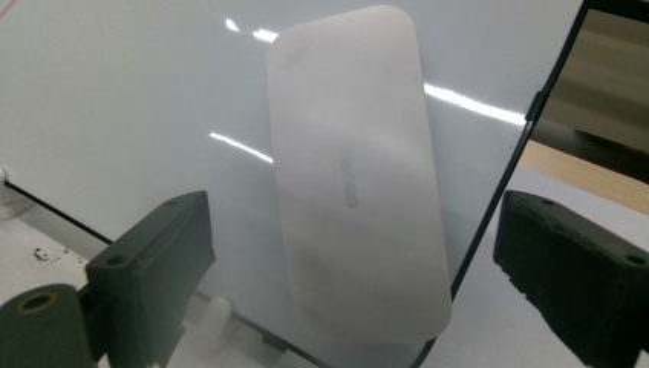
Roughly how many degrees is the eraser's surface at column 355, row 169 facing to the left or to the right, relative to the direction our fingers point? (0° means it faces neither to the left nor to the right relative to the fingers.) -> 14 deg left.
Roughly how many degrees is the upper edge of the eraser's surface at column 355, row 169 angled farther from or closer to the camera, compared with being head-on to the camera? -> 3 deg farther.
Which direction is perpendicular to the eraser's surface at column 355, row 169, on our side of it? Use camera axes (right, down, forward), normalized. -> x=-0.23, y=-0.01, z=-0.97
